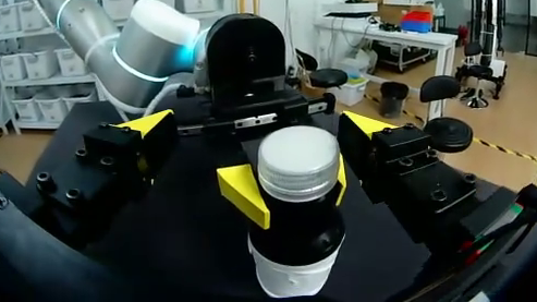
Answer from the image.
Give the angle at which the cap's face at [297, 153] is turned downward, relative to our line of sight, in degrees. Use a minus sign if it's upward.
-43

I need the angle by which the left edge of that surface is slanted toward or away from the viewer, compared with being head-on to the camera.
Away from the viewer by 2°

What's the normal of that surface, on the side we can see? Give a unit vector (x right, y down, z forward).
(-0.09, -0.69, -0.72)

